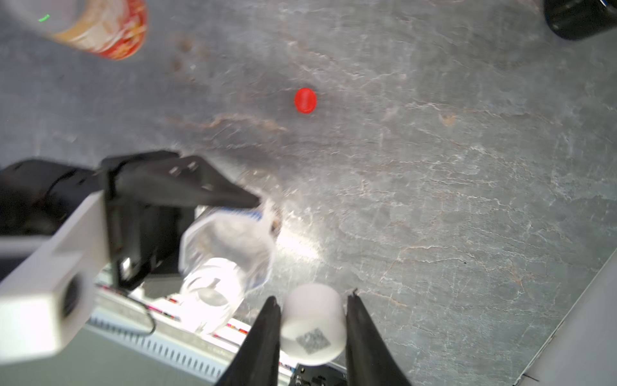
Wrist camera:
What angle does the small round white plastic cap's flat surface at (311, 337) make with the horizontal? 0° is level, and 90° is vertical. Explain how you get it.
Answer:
Normal (right, down, forward): [-0.05, 0.34, -0.94]
Up: [-0.05, 0.22, -0.97]
Result: 7°.
